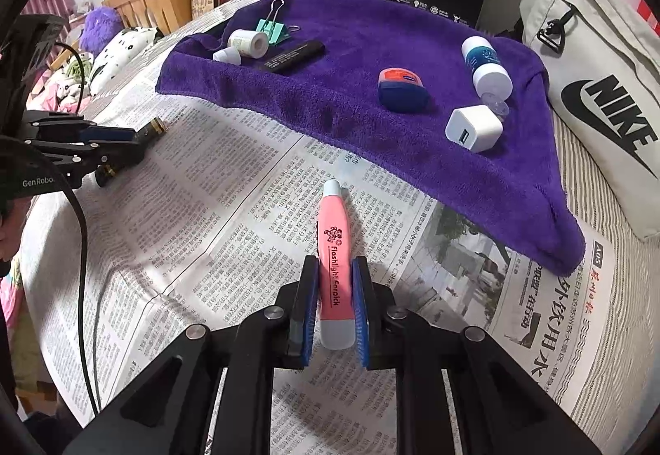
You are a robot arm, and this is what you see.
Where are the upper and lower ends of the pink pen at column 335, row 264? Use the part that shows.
column 331, row 179 and column 338, row 349

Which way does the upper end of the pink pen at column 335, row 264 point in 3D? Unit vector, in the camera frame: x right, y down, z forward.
x=-0.03, y=-0.93, z=0.36

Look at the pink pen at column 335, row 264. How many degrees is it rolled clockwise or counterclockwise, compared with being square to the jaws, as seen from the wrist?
CCW by 3°

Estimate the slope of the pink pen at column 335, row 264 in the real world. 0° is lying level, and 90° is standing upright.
2°

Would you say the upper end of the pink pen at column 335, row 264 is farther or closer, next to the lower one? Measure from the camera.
farther

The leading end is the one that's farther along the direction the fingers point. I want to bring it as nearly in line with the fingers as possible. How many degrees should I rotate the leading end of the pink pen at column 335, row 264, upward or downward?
turn it down by 48°

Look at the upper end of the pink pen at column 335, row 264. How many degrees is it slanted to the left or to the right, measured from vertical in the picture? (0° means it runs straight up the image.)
left by 2°

